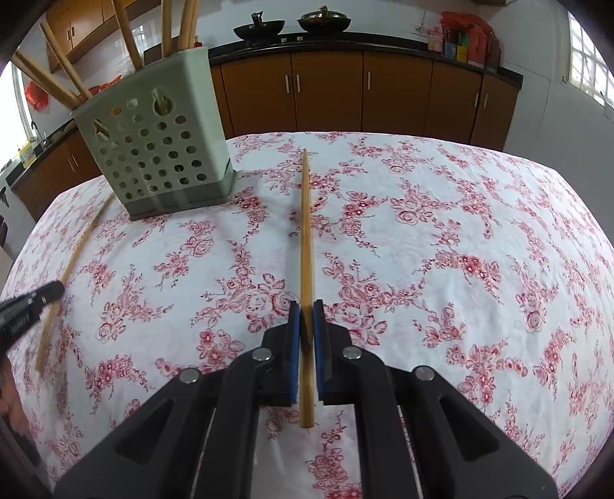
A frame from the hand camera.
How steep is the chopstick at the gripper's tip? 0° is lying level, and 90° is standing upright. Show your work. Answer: Ends: upper column 305, row 149; lower column 308, row 427
Axis, lower to upper (right, down, forward): x=-0.01, y=-0.74, z=0.67
Up: x=-0.05, y=-0.65, z=-0.76
Result: 1 deg
